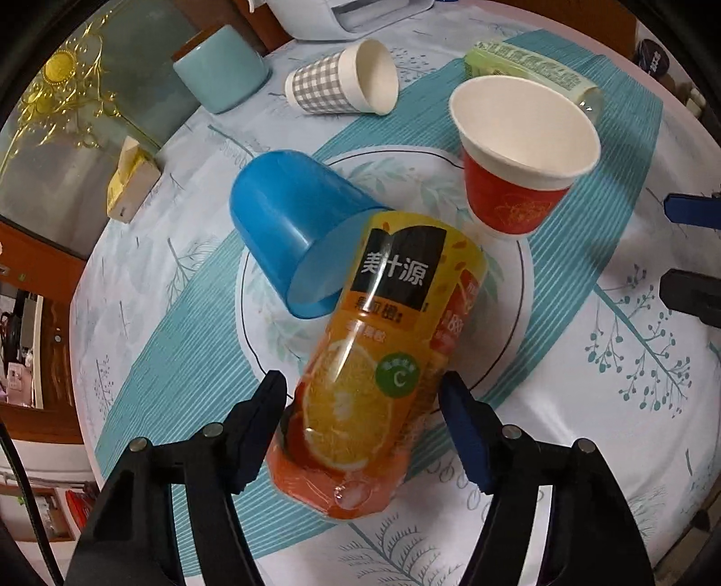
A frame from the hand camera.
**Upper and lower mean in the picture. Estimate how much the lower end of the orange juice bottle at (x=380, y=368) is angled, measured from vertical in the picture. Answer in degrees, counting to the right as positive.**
-21

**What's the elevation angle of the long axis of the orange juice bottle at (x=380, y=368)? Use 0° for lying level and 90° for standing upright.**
1 degree

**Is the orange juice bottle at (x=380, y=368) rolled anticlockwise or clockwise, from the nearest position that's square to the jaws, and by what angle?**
clockwise by 22 degrees

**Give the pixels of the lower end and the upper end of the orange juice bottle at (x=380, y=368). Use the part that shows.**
(x=319, y=512) and (x=432, y=219)

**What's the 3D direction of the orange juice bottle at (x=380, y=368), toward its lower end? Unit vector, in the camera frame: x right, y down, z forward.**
x=-0.35, y=0.92, z=-0.16

